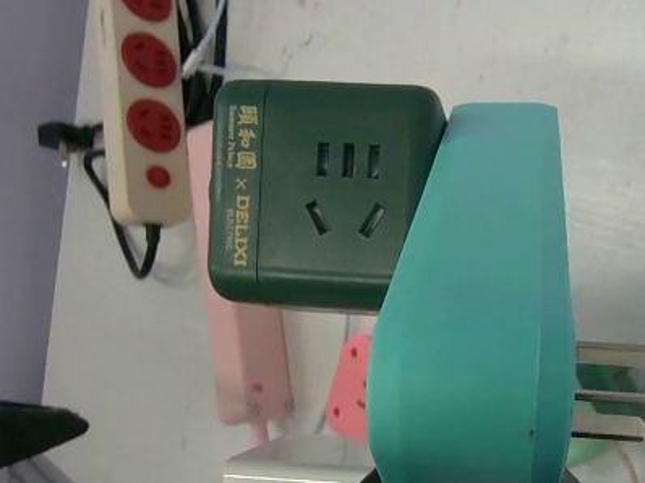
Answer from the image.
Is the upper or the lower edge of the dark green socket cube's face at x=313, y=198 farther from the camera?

the upper edge

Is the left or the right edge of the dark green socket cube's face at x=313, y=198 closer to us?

the right edge

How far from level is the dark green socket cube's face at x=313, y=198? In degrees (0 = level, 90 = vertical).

30°

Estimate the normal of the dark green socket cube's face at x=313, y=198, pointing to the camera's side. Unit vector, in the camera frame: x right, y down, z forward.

(-0.30, -0.19, -0.93)

